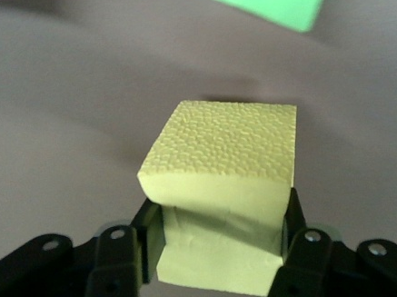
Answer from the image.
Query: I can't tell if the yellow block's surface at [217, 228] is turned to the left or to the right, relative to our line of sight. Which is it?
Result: Left
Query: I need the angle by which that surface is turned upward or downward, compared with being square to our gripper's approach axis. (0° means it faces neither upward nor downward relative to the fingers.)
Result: 18 degrees down
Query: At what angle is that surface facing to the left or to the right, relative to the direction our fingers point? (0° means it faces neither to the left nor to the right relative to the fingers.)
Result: 8 degrees left
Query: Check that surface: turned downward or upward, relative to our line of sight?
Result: Down
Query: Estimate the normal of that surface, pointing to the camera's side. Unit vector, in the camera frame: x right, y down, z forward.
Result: (-0.24, 0.55, -0.80)
